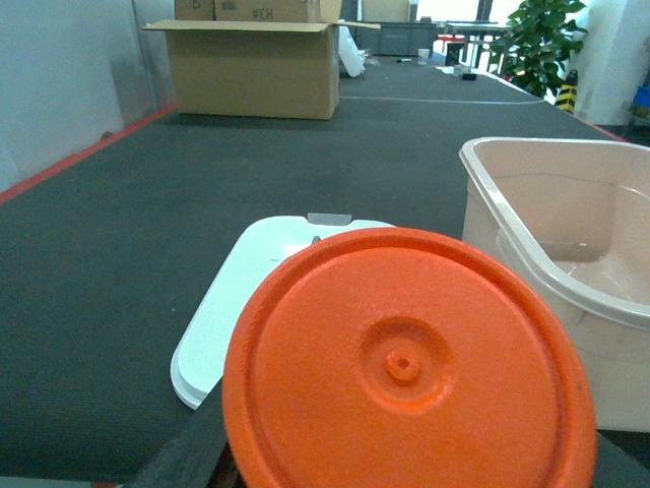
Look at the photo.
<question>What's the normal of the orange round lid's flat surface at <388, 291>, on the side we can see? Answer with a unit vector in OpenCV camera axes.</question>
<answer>x=0.00, y=-0.24, z=-0.97</answer>
